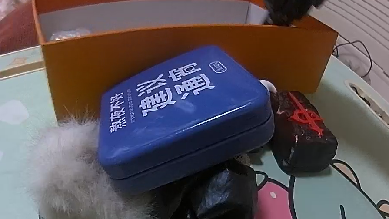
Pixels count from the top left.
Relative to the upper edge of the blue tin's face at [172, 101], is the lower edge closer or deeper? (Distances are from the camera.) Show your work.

Normal (right, down, forward): x=-0.22, y=-0.79, z=-0.57
Result: Closer.

